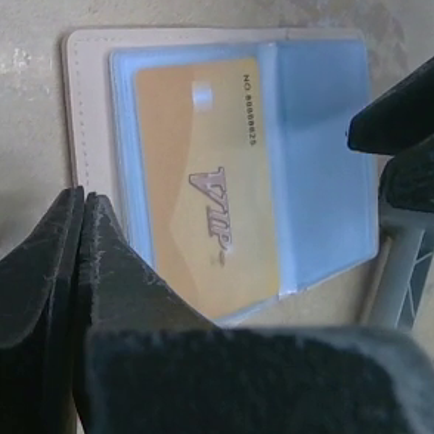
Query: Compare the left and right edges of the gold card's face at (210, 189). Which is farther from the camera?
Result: Right.
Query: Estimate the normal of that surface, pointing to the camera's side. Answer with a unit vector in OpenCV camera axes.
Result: (0.68, 0.10, -0.72)
